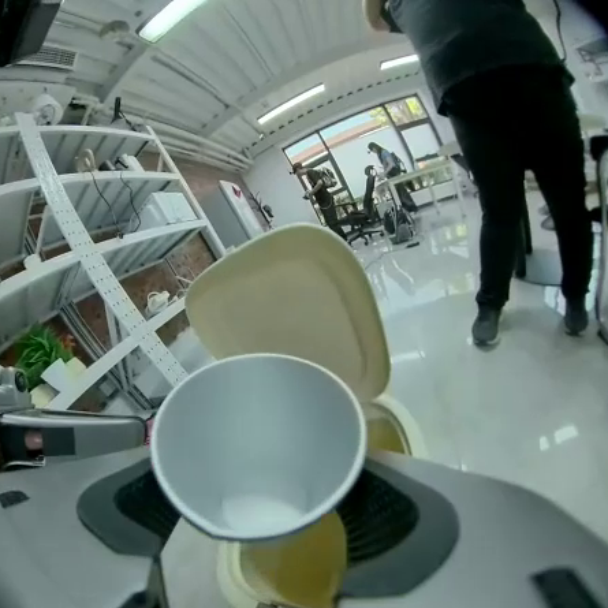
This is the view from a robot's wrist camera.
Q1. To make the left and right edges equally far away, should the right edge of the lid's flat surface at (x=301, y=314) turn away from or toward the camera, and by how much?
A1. Turn it 4 degrees away from the camera.

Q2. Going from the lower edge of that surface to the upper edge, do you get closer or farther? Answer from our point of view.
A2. Closer.

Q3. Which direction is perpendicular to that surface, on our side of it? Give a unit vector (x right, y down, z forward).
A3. x=-0.05, y=0.48, z=-0.88

